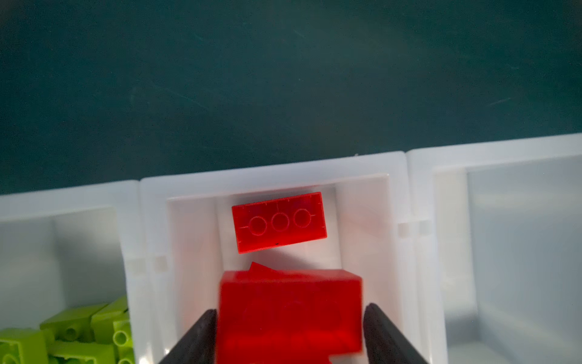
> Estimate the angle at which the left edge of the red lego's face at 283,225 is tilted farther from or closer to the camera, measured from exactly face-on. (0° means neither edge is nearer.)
4° closer to the camera
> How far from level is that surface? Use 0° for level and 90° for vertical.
0°
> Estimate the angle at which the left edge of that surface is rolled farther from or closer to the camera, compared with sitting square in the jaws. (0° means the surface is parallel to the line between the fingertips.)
4° closer to the camera
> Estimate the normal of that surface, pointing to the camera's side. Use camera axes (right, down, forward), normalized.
x=0.10, y=-0.07, z=-0.99
